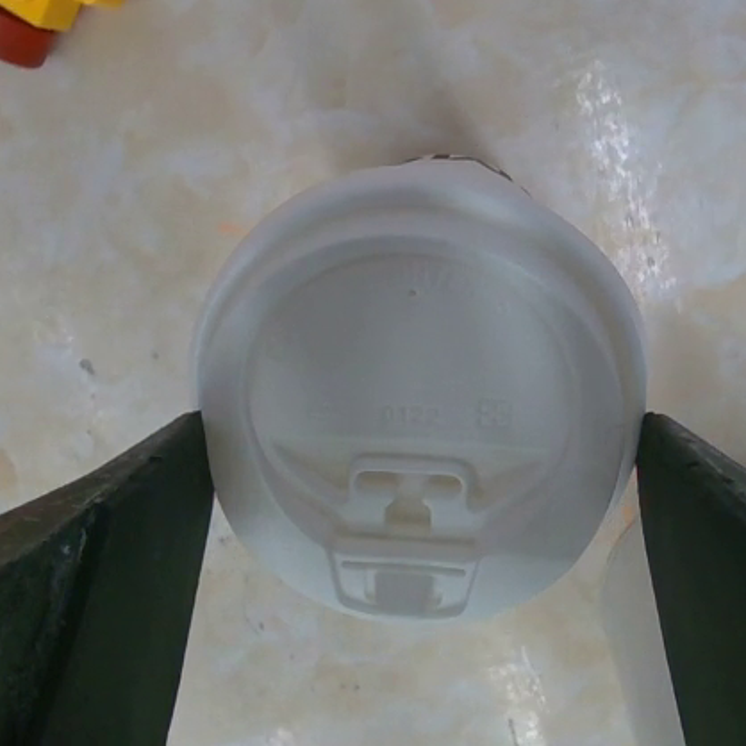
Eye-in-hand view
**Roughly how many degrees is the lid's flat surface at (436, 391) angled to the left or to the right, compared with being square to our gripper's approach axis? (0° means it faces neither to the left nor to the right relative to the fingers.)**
1 deg to the right

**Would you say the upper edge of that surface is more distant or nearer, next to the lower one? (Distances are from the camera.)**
nearer

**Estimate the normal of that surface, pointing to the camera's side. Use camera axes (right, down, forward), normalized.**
x=-0.07, y=0.36, z=-0.93

